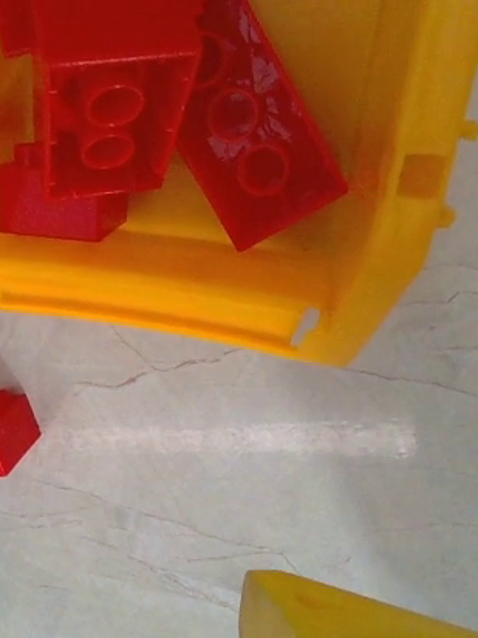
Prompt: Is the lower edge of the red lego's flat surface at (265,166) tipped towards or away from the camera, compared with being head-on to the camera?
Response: Away

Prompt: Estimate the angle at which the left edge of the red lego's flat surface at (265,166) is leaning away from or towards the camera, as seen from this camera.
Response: Towards by 3°

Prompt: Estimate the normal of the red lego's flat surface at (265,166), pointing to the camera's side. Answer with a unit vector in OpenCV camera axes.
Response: x=0.01, y=0.41, z=-0.91

